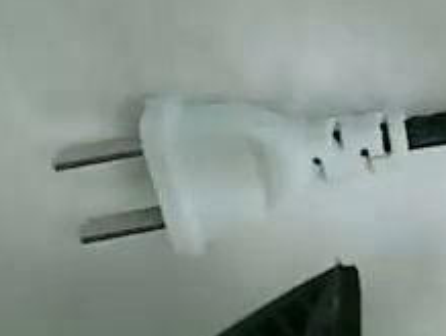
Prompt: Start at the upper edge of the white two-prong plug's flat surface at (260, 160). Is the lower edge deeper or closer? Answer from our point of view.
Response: deeper

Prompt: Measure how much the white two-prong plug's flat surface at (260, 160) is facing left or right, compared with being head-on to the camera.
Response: 10 deg left

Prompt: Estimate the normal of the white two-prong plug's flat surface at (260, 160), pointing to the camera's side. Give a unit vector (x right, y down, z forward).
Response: (-0.19, 0.44, -0.88)

